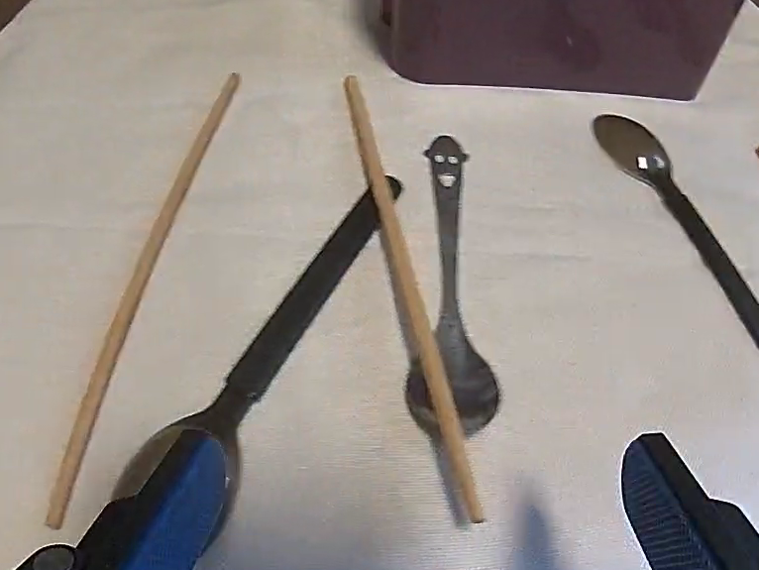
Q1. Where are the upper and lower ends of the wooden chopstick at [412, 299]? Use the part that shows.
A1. [347, 76] and [478, 523]

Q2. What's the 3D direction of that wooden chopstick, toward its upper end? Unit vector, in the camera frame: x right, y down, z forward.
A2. x=-0.21, y=-0.80, z=0.56

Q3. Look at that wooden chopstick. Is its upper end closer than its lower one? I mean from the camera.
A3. no

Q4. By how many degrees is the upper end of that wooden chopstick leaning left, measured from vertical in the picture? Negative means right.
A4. 16

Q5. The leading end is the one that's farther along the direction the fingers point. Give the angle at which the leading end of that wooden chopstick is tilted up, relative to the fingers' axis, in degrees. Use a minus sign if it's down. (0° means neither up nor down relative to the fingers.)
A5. 39

